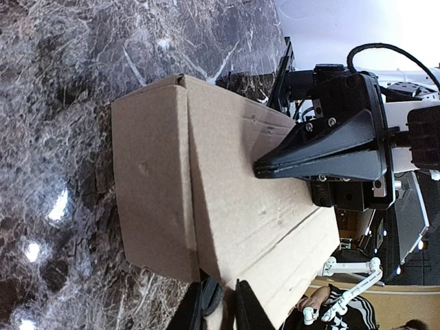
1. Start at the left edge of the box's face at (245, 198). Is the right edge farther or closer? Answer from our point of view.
farther
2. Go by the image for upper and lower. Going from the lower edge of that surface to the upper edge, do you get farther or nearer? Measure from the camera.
farther
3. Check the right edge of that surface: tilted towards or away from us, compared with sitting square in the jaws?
away from us
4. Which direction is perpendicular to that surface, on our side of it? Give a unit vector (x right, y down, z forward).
x=0.74, y=-0.18, z=-0.65
